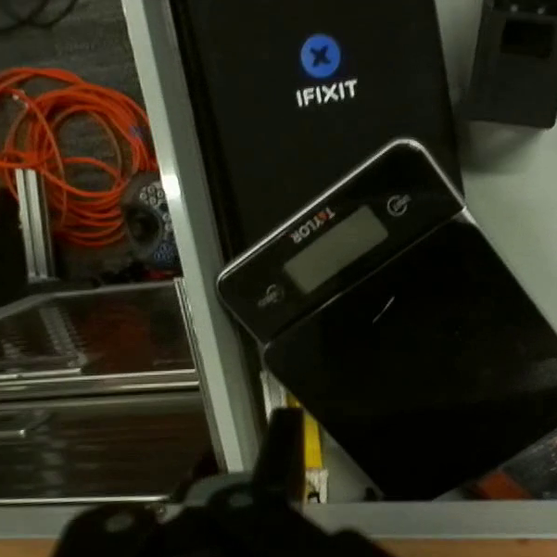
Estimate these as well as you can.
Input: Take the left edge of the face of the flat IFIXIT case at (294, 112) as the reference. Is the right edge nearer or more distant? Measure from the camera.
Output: Nearer.
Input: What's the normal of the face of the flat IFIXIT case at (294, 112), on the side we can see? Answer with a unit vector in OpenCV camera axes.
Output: x=-0.27, y=0.21, z=-0.94
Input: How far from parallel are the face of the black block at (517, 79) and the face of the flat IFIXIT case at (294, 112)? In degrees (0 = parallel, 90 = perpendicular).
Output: 2°.
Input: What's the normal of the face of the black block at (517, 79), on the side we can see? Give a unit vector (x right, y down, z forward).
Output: x=-0.30, y=0.22, z=-0.93
